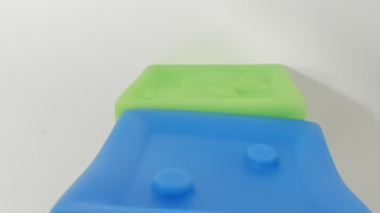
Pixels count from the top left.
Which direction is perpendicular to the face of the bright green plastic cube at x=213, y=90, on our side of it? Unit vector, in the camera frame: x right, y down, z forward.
(-0.02, -0.94, -0.33)

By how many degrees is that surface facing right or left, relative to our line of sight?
0 degrees

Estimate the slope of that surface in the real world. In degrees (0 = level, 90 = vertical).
88 degrees

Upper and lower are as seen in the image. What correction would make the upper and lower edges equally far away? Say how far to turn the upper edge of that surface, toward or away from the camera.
turn it toward the camera by 73 degrees

